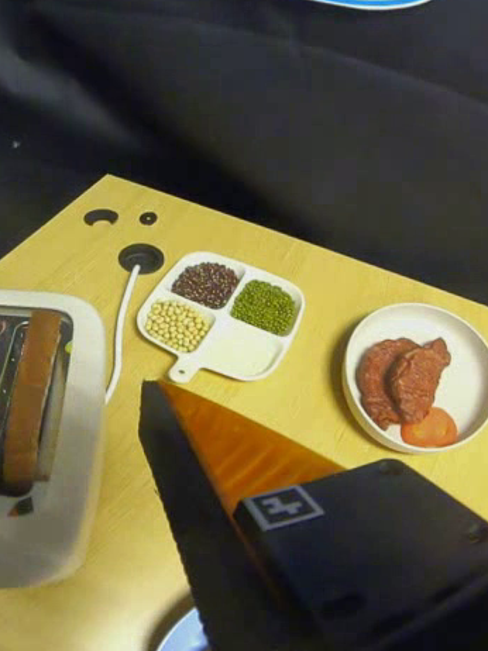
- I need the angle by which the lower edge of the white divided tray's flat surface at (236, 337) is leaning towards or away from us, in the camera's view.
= 35 deg towards
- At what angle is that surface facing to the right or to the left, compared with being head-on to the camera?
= 15 deg right
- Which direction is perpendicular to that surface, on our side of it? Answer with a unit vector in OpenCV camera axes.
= x=0.22, y=-0.59, z=-0.78
